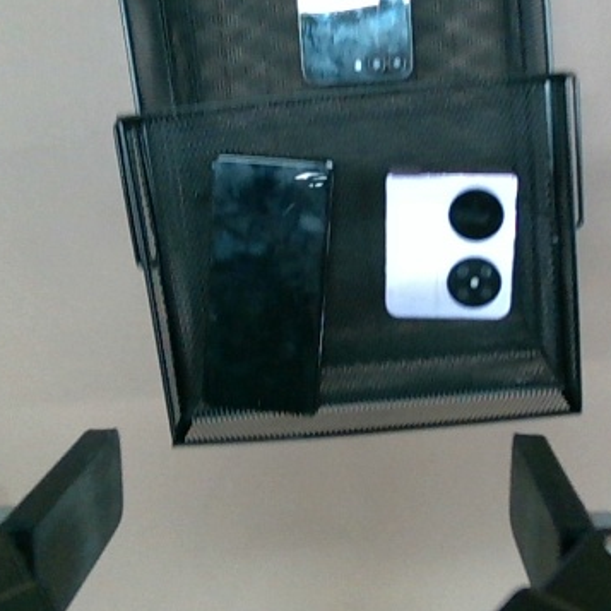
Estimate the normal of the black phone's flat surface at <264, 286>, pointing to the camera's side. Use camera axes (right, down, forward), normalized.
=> (-0.15, 0.31, -0.94)
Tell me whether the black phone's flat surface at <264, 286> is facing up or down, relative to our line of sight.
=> Down
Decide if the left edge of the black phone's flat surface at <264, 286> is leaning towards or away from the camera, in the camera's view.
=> Away from the camera
